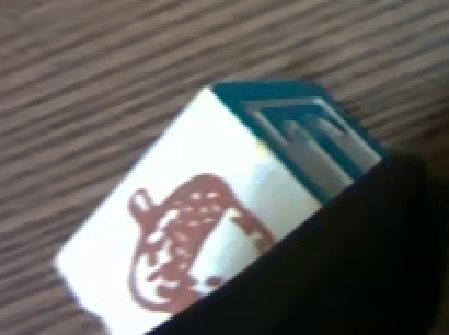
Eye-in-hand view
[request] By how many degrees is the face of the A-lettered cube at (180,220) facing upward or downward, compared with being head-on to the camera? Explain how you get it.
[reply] Normal (right, down, forward): (-0.58, 0.03, -0.82)
Result: down by 5°
